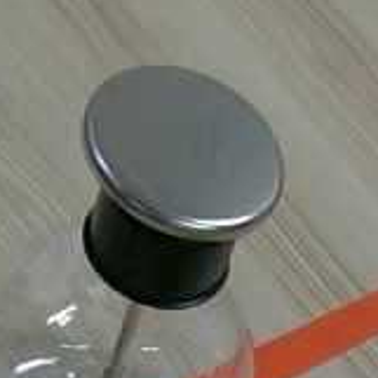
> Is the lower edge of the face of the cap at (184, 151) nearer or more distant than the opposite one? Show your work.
Normal (right, down, forward): x=0.25, y=-0.67, z=-0.70
Result: Nearer
